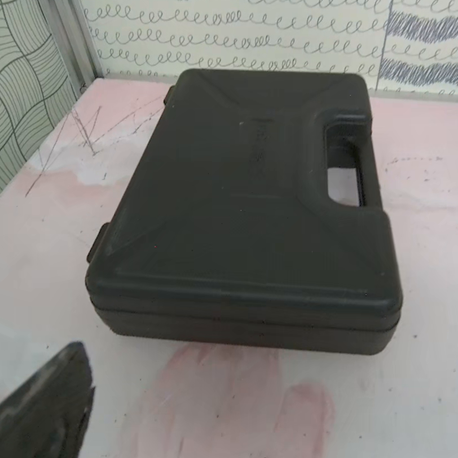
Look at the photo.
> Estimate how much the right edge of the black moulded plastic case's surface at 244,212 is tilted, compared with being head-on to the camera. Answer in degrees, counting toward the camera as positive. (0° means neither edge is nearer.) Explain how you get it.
Normal (right, down, forward): x=-0.10, y=-0.60, z=-0.79
Result: 5
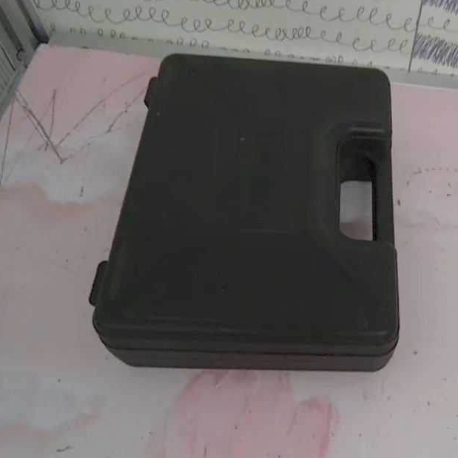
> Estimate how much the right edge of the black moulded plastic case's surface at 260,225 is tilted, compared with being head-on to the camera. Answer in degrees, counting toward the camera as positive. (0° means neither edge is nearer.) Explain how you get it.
Normal (right, down, forward): x=-0.13, y=-0.55, z=-0.82
Result: 6
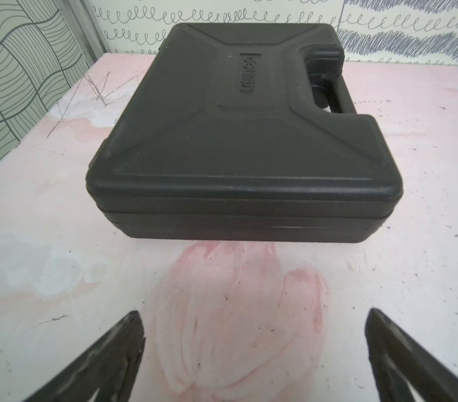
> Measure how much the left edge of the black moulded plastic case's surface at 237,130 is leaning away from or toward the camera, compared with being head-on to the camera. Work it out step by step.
Normal (right, down, forward): x=-0.09, y=-0.57, z=-0.82
Result: 4 deg away
